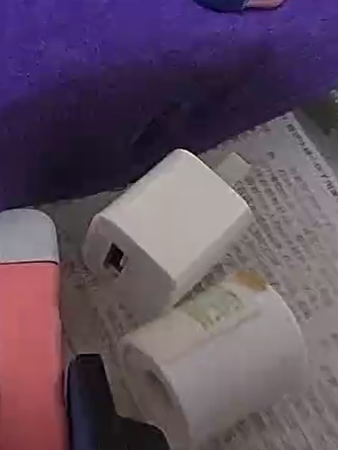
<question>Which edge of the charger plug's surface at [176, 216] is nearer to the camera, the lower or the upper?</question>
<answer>The lower edge.</answer>
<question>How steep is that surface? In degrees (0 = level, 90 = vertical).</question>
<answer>1°.</answer>
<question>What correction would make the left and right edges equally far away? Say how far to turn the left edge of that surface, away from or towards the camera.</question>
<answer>Turn it away from the camera by 17°.</answer>
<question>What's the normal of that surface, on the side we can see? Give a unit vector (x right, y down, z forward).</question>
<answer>(0.24, -0.47, -0.85)</answer>
